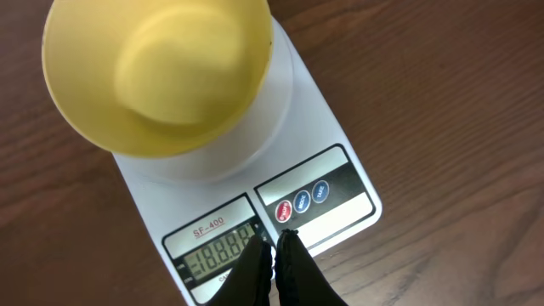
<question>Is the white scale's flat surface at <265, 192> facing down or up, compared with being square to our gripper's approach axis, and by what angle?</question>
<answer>up by 28°</answer>
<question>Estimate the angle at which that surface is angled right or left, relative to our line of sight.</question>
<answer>left by 2°</answer>
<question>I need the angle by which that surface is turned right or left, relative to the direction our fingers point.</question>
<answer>0°</answer>
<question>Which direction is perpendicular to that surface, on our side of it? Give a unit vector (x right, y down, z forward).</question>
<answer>(-0.01, -0.03, -1.00)</answer>
